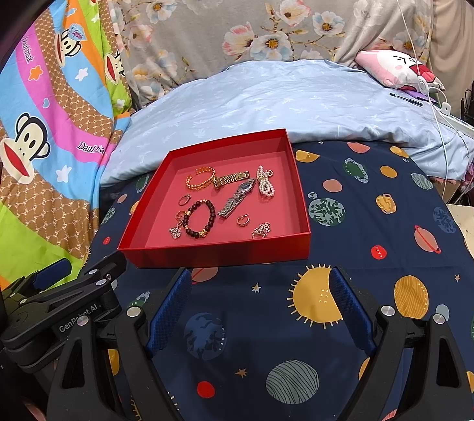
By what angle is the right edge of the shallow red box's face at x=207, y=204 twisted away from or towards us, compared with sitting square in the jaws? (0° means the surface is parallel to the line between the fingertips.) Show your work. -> Normal (right, down, forward): x=-0.24, y=-0.67, z=-0.71
Line between the fingertips: x=0.99, y=0.00, z=-0.11
Result: Towards us by 9 degrees
